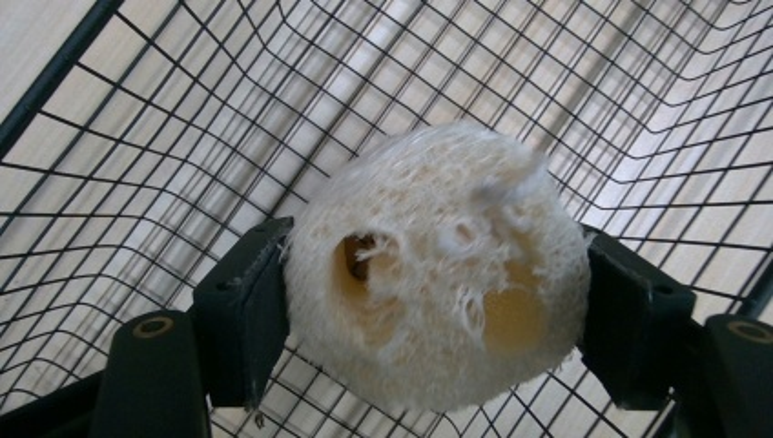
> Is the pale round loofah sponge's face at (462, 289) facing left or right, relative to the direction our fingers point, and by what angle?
2 degrees right
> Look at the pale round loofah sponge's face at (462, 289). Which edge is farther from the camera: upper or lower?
lower
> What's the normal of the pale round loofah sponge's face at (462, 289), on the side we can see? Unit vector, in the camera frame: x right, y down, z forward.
(0.03, 0.15, -0.99)
